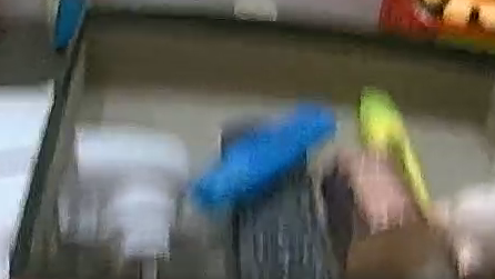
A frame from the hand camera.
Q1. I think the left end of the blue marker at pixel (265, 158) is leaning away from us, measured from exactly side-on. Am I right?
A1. no

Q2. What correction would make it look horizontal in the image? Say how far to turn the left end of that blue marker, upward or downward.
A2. turn it upward by 35°

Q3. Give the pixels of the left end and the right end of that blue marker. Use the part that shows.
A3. (197, 205) and (332, 111)

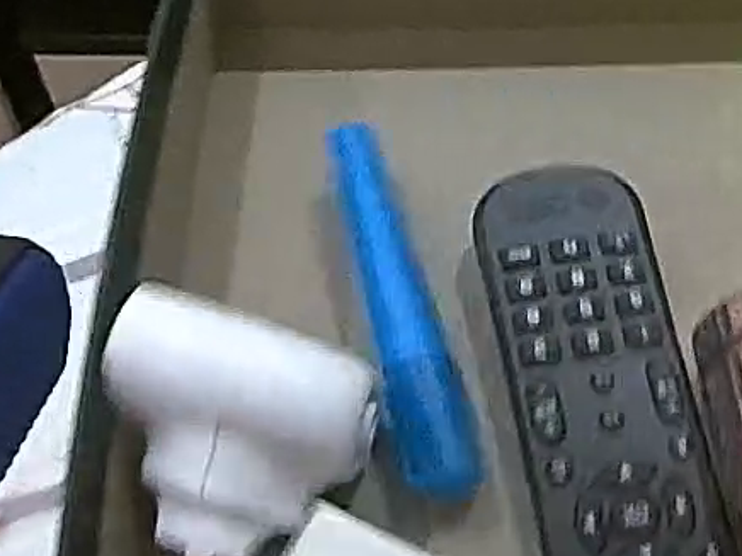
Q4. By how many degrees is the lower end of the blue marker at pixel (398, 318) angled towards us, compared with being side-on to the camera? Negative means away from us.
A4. 26

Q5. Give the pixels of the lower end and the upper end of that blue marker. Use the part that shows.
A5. (454, 511) and (347, 123)

